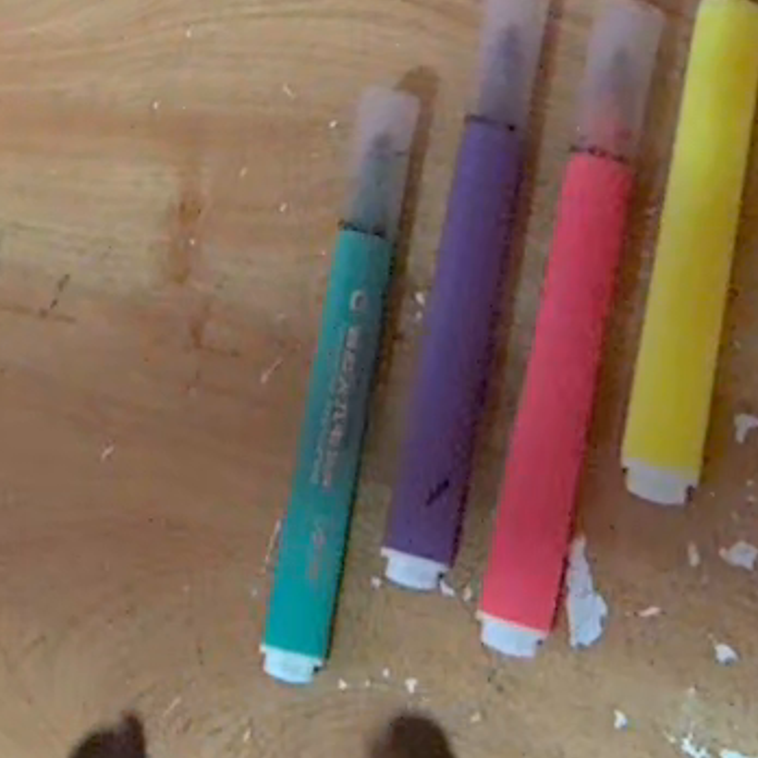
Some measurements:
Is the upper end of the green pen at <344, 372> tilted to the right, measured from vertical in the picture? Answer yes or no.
Yes.

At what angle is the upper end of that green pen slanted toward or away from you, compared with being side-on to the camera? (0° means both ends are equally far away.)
Away from me by 6°.

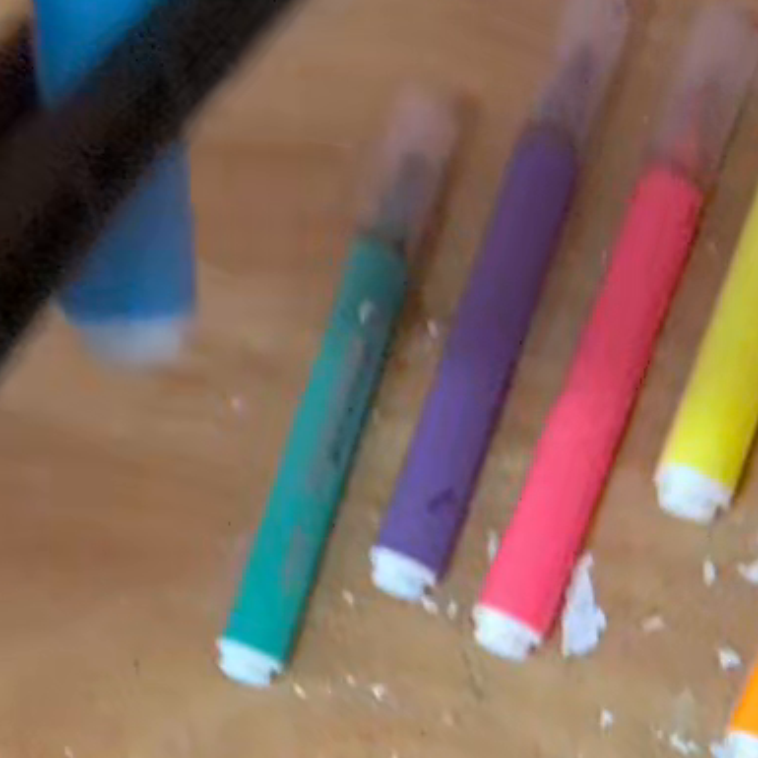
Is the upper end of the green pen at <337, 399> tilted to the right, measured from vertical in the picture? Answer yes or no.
Yes.

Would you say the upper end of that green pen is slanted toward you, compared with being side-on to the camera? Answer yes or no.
No.

